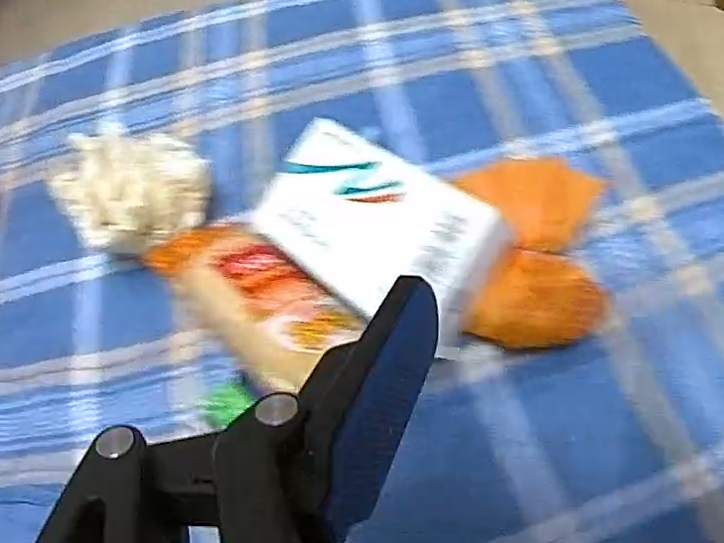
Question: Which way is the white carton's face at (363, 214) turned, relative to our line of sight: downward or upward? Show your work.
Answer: Normal (right, down, forward): (-0.52, -0.33, -0.79)
Result: up

